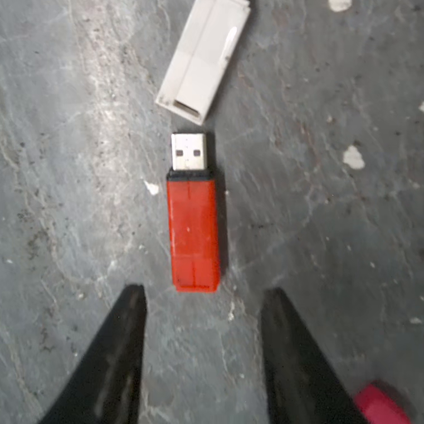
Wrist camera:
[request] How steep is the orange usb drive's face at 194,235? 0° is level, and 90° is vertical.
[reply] 2°.
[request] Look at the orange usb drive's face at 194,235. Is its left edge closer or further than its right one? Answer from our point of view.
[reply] Further.
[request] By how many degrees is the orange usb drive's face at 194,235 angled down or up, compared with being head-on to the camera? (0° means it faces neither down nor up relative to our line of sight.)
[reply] 24° down.
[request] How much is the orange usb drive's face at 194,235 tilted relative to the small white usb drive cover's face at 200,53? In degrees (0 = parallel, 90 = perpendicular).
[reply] 3°.
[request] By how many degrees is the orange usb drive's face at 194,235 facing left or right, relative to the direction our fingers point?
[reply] 7° left.
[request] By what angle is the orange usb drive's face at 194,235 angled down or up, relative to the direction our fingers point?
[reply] 22° up.
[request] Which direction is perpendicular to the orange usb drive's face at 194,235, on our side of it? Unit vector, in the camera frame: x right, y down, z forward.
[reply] x=-0.11, y=0.36, z=-0.93
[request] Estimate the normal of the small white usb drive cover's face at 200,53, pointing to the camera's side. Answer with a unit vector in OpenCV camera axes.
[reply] x=-0.07, y=0.39, z=-0.92
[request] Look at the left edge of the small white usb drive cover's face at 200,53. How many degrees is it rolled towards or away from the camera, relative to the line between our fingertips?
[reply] 4° away.
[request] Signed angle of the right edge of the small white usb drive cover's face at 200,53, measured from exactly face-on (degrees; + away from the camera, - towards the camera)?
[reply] -6
